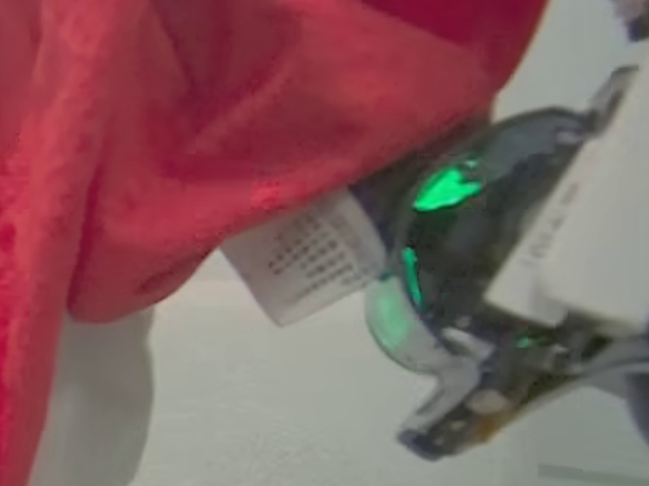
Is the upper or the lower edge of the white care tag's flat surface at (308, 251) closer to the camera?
Upper.
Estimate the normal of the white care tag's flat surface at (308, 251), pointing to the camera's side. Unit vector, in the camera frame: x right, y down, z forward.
x=-0.09, y=0.34, z=-0.94
